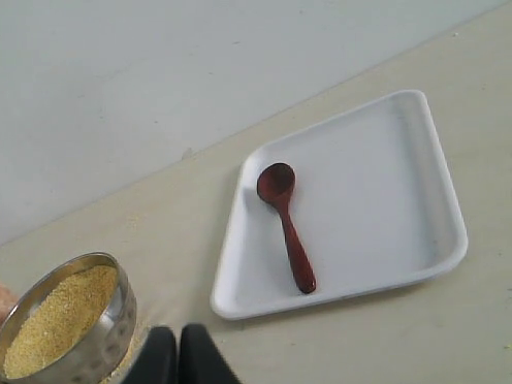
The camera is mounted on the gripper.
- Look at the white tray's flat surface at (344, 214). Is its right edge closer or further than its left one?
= Closer.
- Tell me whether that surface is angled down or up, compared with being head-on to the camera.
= Up.
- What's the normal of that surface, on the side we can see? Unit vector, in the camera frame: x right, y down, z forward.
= [-0.45, -0.75, -0.48]
